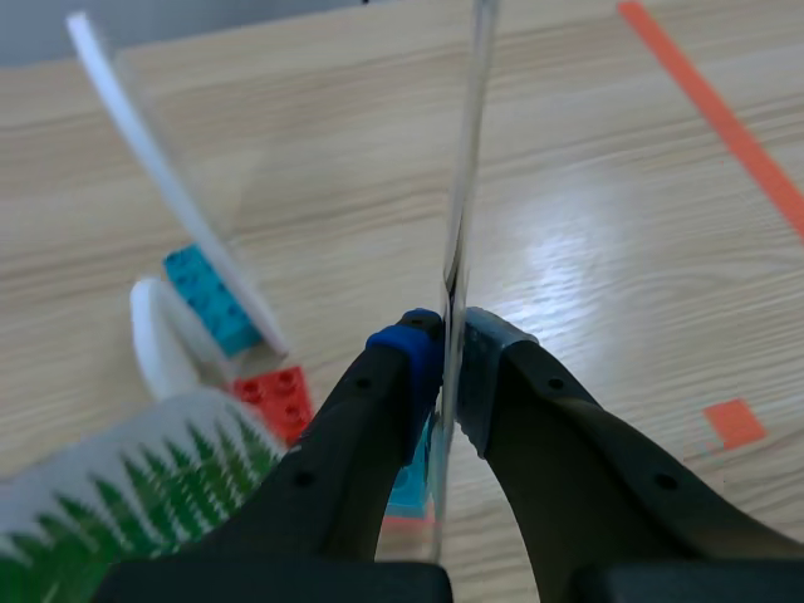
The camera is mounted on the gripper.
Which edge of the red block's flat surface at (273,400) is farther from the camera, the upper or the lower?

Upper

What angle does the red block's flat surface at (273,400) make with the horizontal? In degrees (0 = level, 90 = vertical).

5°

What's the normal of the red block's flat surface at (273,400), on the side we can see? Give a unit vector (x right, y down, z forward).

(0.01, -0.46, -0.89)

